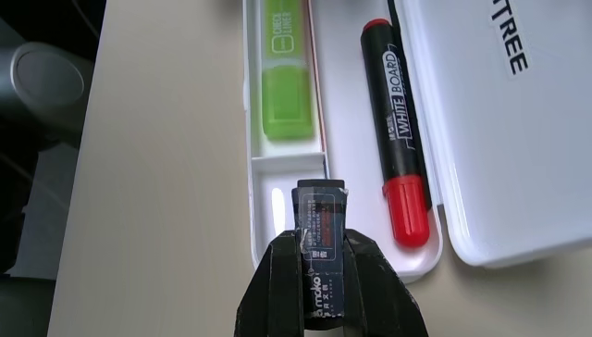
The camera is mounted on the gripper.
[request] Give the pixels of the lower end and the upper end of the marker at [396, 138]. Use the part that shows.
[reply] [415, 247] and [374, 19]
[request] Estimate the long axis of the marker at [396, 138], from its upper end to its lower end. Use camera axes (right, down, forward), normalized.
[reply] [0.09, 0.92, -0.39]
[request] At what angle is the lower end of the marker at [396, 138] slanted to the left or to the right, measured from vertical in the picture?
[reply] 10° right.
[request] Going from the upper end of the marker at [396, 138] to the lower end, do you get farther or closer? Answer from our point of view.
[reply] Closer.
